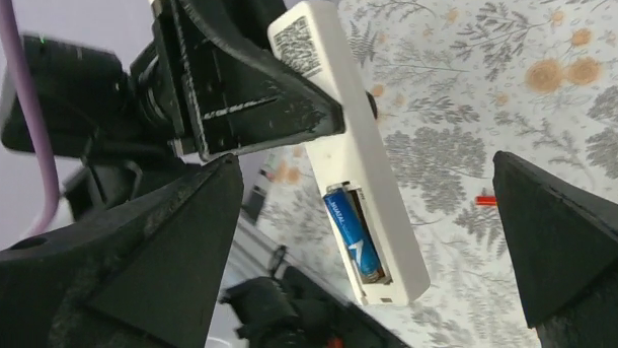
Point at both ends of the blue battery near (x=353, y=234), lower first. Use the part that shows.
(x=376, y=279) and (x=331, y=191)

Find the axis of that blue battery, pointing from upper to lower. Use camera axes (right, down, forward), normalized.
x=0.46, y=0.89, z=0.06

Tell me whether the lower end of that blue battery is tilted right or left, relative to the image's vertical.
right

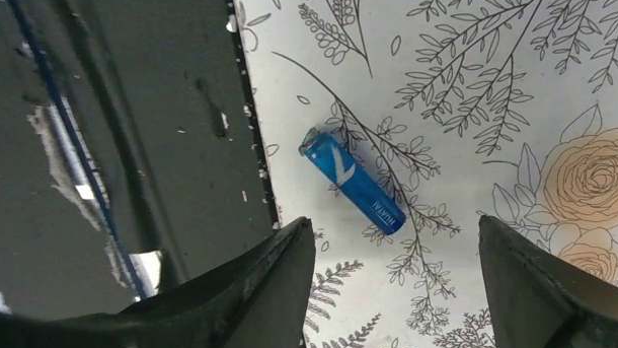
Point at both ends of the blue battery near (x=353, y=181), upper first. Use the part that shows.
(x=307, y=133) and (x=399, y=228)

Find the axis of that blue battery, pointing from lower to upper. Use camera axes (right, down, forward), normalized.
x=-0.68, y=-0.69, z=-0.24

